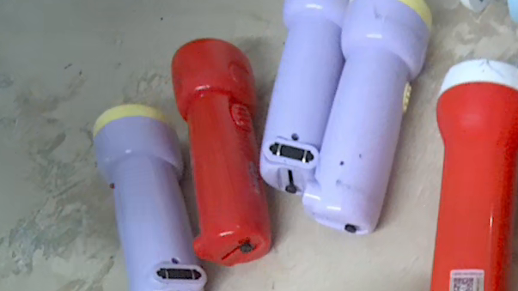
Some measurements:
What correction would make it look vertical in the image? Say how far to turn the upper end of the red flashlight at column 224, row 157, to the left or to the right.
Turn it to the right by 8 degrees
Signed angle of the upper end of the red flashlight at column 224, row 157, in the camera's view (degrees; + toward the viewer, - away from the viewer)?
-36
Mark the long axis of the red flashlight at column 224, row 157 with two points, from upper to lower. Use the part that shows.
column 207, row 38 and column 239, row 264
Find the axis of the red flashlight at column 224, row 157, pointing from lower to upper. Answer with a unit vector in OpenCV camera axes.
x=-0.10, y=-0.81, z=0.58
